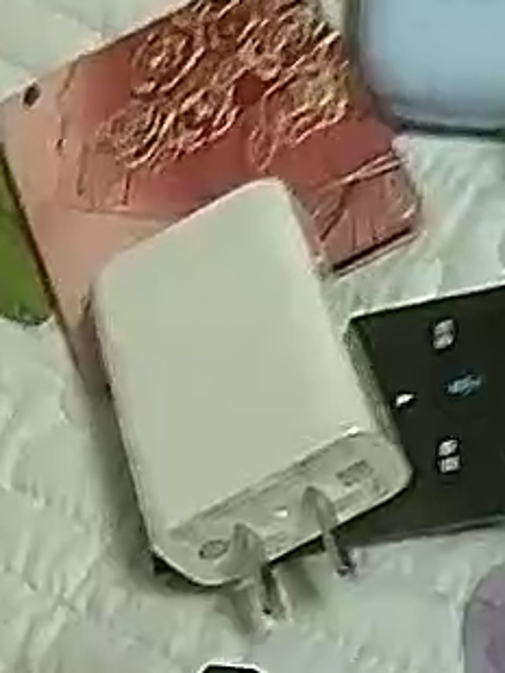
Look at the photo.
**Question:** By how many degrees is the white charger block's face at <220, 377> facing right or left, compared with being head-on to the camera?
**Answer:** 27° left

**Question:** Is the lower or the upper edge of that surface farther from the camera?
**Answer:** The upper edge

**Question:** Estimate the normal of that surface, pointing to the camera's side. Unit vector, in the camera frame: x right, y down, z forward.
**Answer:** x=-0.40, y=-0.40, z=-0.82

